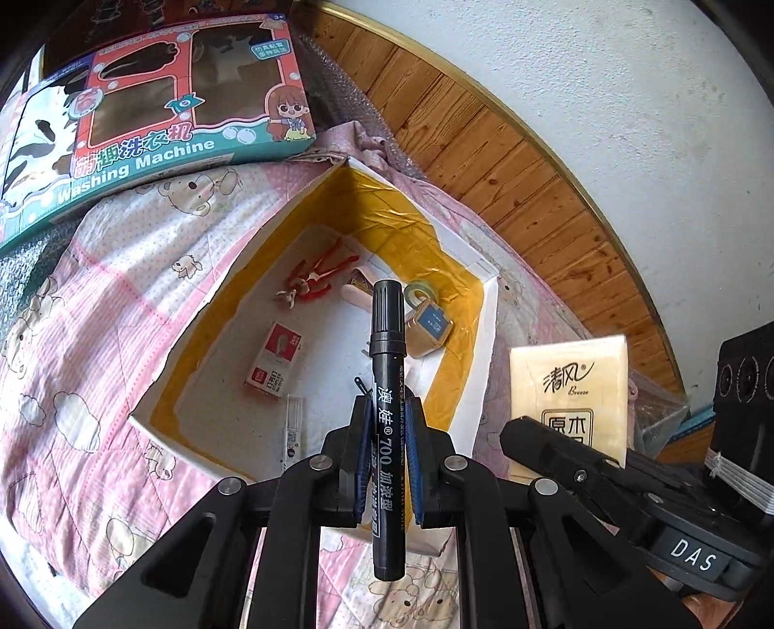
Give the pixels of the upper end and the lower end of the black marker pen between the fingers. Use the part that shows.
388,279 and 389,581
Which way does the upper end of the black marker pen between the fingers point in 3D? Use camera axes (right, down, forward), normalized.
x=0.00, y=-0.93, z=0.37
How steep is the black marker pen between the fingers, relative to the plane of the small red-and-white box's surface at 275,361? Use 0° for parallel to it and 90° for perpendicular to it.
4 degrees
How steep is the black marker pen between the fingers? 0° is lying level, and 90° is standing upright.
4 degrees
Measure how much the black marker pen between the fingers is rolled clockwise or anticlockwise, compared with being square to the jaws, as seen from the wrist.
0 degrees
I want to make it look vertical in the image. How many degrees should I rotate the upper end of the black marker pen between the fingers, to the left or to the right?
0 degrees
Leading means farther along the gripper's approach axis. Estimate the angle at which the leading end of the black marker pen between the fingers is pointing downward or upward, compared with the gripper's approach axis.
up by 56 degrees
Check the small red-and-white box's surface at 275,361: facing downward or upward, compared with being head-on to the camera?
up
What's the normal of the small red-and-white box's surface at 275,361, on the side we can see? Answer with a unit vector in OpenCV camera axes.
x=0.51, y=-0.38, z=-0.77
